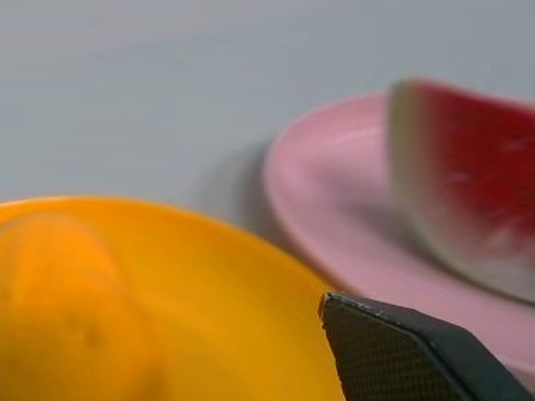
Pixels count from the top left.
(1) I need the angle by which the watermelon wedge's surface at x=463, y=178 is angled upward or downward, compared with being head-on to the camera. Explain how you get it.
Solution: Normal (right, down, forward): x=-0.32, y=0.11, z=-0.94
Result: down by 5°
